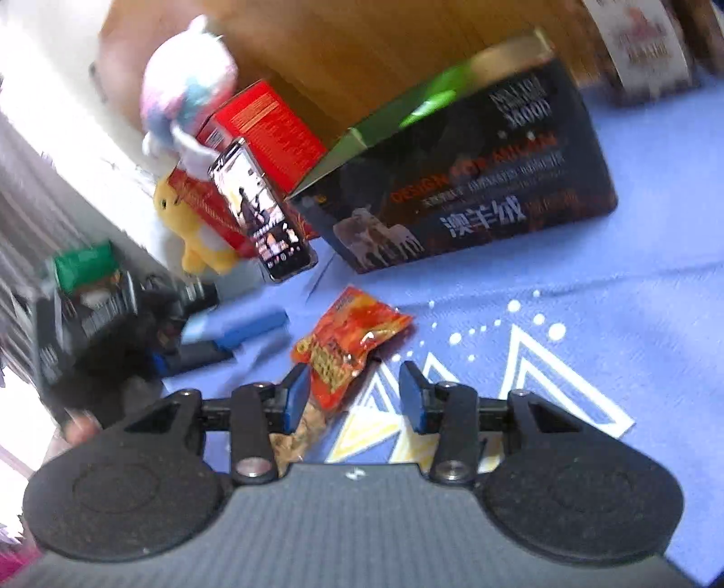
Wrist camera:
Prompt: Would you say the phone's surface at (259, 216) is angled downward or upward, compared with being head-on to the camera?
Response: down

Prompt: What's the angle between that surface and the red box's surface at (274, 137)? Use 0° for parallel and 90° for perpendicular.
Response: 80 deg

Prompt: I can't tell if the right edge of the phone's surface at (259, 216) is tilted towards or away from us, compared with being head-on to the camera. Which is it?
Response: towards

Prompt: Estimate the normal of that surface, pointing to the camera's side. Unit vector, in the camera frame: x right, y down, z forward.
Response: x=-0.43, y=0.48, z=-0.76

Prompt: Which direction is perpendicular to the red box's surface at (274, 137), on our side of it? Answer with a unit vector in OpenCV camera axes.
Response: x=0.70, y=-0.12, z=-0.70

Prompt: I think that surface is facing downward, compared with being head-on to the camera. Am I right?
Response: no

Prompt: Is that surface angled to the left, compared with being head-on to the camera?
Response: no

